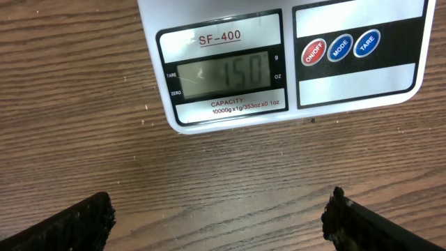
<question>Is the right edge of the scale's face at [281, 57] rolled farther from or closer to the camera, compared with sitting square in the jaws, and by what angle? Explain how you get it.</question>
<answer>Normal (right, down, forward): (-0.02, 0.35, -0.94)
Line between the fingertips: (1.00, 0.01, 0.00)
Result: 1 deg closer to the camera</answer>
